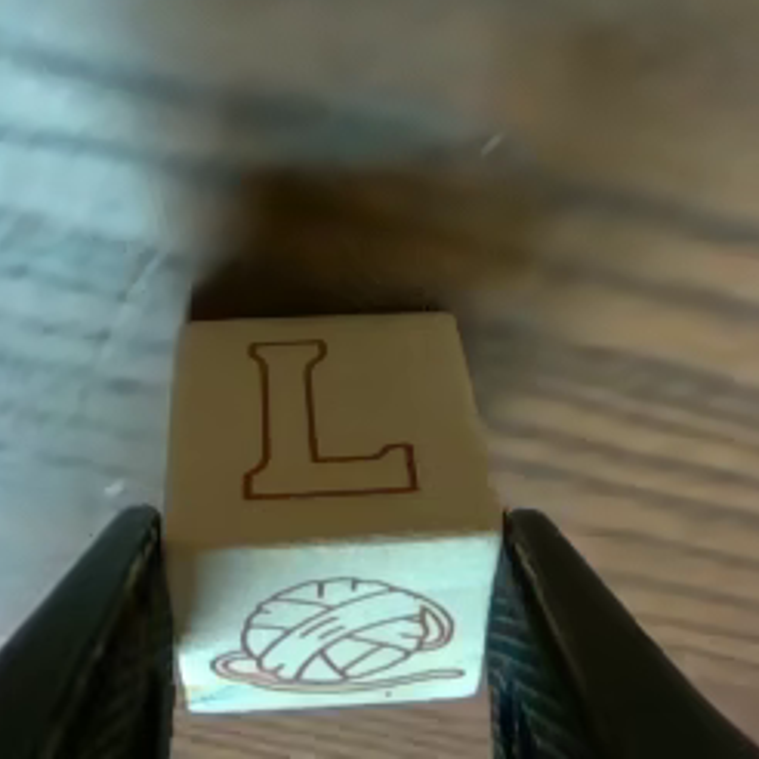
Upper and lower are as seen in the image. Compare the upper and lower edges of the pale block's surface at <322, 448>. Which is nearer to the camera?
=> The lower edge.
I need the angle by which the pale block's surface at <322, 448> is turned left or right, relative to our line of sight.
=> 1° right.
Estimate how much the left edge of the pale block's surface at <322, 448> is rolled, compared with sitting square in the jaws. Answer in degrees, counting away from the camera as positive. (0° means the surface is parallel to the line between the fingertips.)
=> -1
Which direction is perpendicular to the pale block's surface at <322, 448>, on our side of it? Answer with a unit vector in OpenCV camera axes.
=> [0.05, -0.69, -0.72]
